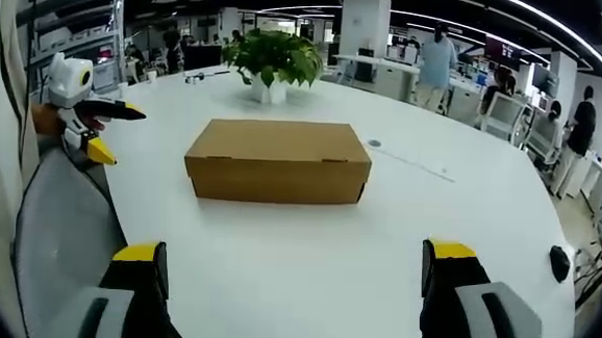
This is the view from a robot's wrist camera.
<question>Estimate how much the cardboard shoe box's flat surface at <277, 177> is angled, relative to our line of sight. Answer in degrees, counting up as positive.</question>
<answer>-39</answer>
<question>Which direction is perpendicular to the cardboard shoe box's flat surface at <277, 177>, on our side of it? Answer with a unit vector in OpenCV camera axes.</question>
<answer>[0.03, 0.60, -0.80]</answer>
